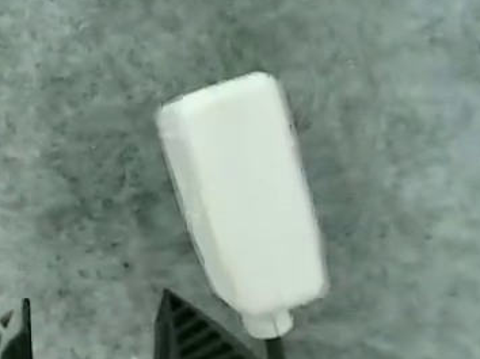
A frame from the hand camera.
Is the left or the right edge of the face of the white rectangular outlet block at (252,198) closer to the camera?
Left
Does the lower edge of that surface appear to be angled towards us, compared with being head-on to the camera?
No
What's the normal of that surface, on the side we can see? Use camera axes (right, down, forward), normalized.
x=0.28, y=0.12, z=-0.95
